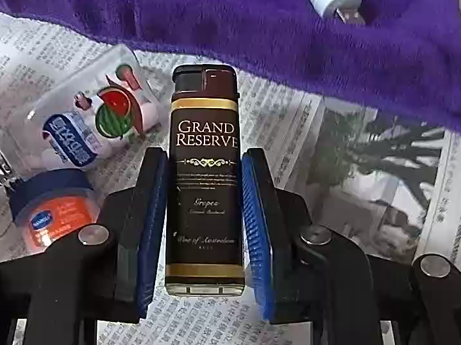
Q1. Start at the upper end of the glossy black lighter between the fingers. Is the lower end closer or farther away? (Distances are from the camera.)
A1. closer

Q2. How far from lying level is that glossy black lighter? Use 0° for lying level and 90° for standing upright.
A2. 3 degrees

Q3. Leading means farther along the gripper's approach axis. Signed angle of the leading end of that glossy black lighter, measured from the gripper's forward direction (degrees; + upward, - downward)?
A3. 40

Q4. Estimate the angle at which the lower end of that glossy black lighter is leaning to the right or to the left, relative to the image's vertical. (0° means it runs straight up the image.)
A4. 1 degree to the right

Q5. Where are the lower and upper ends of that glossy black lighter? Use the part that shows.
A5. [206, 296] and [202, 64]

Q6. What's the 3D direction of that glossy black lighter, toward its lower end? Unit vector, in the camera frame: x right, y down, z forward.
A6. (0.04, 0.95, -0.31)

